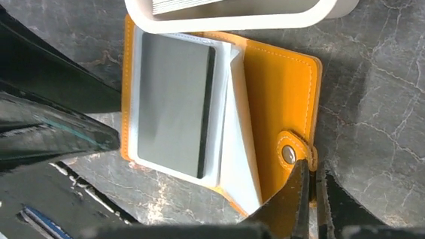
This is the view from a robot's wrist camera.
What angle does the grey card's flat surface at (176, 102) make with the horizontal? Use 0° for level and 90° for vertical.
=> 1 degree.
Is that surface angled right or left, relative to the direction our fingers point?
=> Left.
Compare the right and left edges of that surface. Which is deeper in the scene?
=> Left.
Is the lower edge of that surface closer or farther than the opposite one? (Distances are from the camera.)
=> Farther.
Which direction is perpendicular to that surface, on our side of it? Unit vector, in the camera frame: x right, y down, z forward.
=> [-0.62, 0.15, -0.77]
